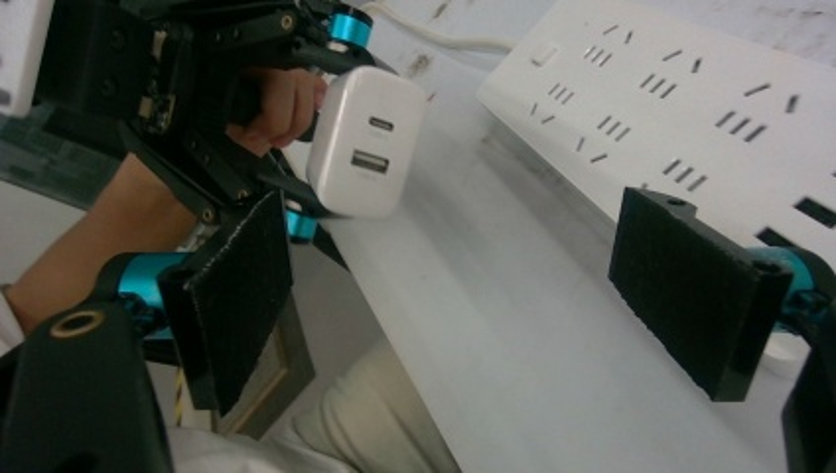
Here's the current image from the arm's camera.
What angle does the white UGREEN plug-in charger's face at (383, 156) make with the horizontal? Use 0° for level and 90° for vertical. 71 degrees
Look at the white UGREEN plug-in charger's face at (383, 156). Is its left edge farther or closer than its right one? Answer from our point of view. Closer
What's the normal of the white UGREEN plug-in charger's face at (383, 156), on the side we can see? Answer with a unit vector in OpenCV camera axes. (0.29, 0.23, -0.93)
